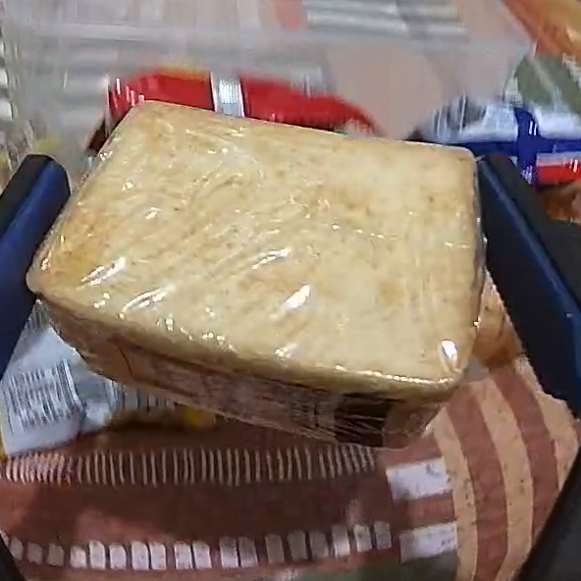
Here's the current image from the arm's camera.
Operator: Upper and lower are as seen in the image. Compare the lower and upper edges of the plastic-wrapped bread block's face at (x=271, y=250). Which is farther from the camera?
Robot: upper
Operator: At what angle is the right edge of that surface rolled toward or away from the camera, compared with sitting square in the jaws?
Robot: 1° toward
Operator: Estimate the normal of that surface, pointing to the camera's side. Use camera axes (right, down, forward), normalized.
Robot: (0.02, -0.56, -0.83)
